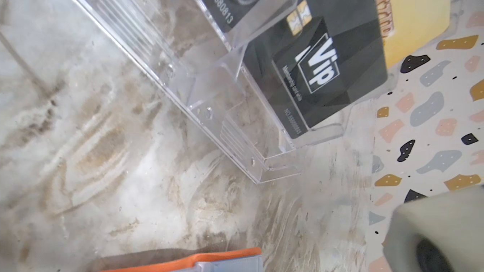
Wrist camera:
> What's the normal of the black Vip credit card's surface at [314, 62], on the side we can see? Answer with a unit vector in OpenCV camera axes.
x=0.34, y=0.64, z=-0.69
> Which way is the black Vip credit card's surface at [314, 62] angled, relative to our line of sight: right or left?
right
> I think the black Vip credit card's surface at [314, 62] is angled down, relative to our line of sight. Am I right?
yes
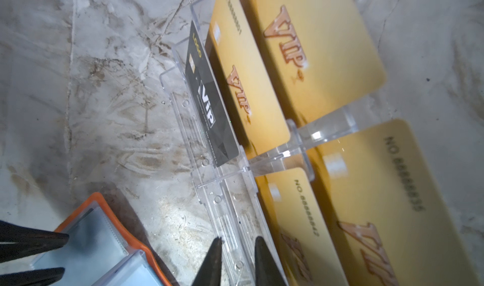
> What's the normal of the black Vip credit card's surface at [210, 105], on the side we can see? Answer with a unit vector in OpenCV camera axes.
x=-0.86, y=0.26, z=-0.44
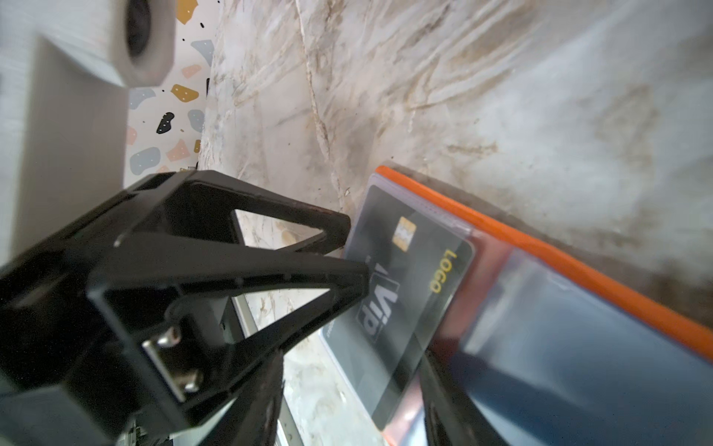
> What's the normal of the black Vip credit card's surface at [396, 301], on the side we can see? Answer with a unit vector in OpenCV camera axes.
x=-0.73, y=-0.03, z=-0.68
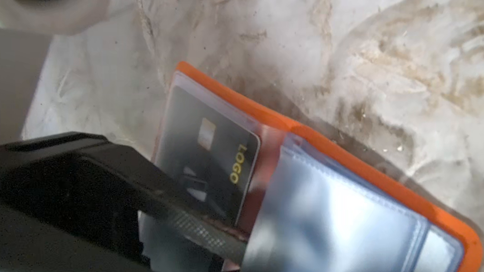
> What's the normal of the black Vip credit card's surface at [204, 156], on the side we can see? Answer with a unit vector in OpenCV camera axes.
x=-0.73, y=0.01, z=-0.69
